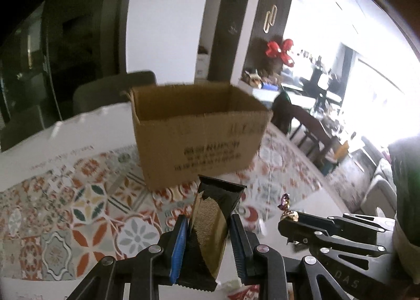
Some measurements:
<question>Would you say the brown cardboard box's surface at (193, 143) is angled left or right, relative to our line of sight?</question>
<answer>Right.</answer>
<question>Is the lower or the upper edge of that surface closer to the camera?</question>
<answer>The upper edge.</answer>
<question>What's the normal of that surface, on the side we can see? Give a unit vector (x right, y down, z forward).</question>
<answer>[0.40, 0.66, -0.64]</answer>
